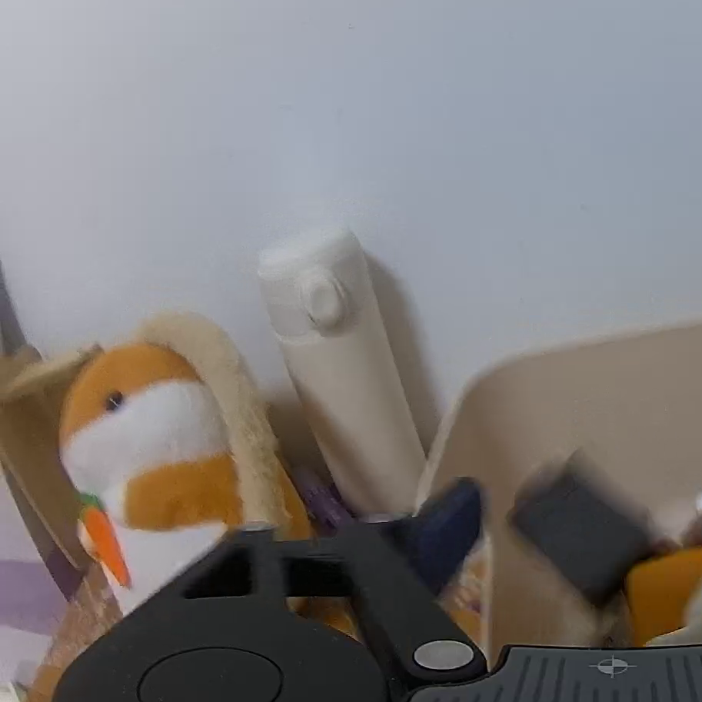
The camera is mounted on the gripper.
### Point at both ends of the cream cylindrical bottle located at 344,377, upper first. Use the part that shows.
298,237 and 400,513

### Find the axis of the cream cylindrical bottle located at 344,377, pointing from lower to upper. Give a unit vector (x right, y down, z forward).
(-0.31, -0.87, -0.38)

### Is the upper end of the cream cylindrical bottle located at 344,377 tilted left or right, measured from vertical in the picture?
Left

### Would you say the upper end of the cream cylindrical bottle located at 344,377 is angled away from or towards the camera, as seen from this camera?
Towards

